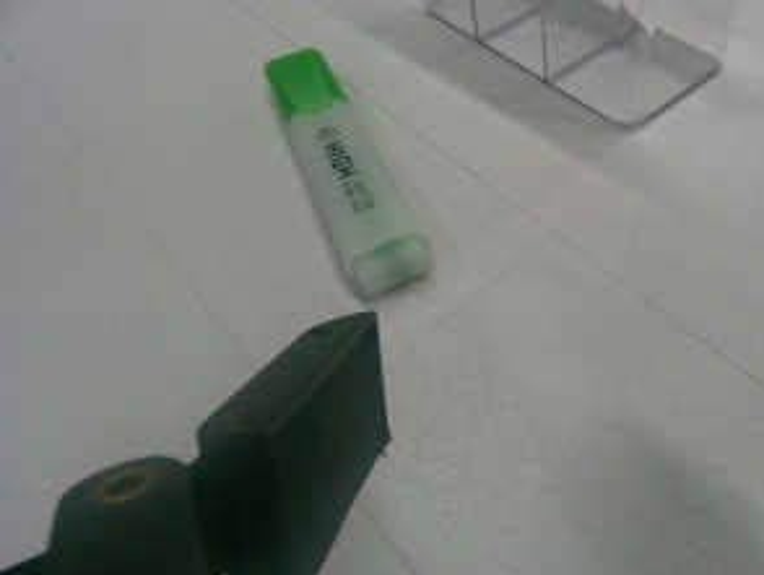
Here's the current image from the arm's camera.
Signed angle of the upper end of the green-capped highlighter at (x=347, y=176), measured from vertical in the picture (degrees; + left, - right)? 25
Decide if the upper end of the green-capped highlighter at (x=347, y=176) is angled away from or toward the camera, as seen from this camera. away
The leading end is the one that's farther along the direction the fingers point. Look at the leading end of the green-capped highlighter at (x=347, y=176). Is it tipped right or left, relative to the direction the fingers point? left
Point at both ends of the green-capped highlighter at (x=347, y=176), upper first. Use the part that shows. (x=290, y=54) and (x=397, y=284)
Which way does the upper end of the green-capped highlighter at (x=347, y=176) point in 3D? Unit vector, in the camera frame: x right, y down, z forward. x=-0.30, y=-0.71, z=0.64
